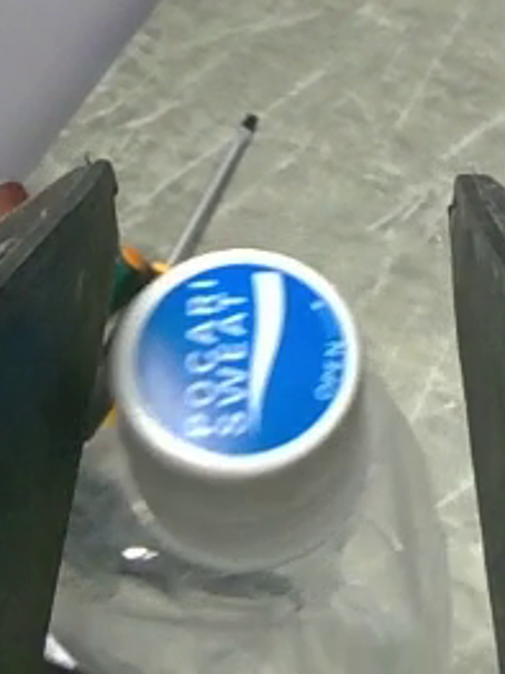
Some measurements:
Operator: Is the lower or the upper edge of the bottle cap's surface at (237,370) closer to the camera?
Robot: The lower edge
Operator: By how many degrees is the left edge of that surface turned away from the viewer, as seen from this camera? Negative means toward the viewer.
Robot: 7
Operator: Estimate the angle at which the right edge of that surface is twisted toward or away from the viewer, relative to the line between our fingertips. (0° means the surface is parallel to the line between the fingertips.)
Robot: 3° toward the viewer
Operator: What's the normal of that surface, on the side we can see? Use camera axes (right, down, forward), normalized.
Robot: [-0.10, -0.44, -0.89]
